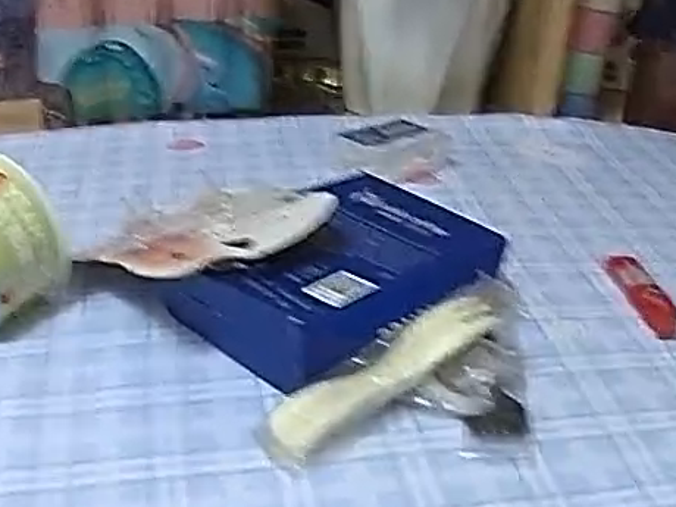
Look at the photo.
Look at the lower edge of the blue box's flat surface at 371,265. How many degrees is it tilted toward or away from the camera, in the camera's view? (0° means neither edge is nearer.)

61 degrees toward.

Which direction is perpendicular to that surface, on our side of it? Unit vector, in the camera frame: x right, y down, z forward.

(0.03, -0.88, -0.48)

